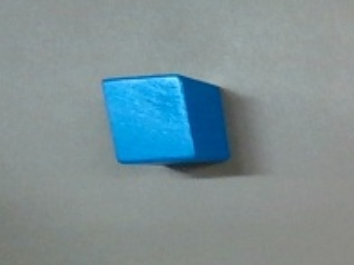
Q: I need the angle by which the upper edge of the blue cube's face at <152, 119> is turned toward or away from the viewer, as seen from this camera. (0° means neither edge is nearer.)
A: 4° away from the viewer
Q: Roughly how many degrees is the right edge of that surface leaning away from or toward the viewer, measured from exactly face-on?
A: 26° toward the viewer
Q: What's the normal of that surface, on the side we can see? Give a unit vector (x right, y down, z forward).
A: [-0.41, -0.05, -0.91]
